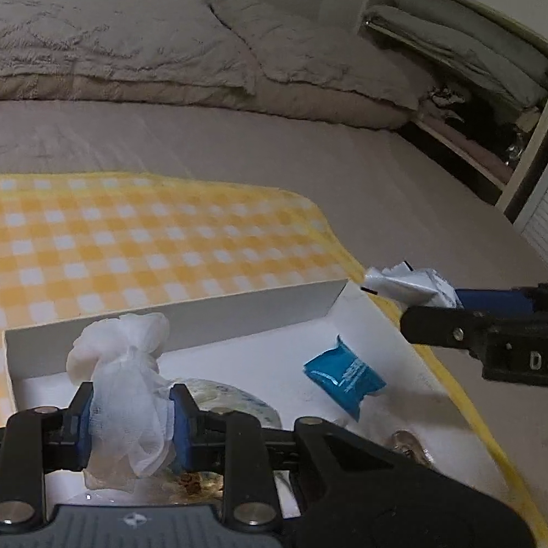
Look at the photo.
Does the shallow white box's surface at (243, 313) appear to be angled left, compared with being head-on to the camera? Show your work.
Normal (right, down, forward): [0.63, 0.52, -0.58]
Result: Nope
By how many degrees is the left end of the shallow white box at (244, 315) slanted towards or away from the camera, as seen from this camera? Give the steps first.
Ends: left (138, 335); right (348, 294)
Axis, right to left (right, down, forward): [-0.71, 0.09, -0.69]
Result: 42 degrees towards
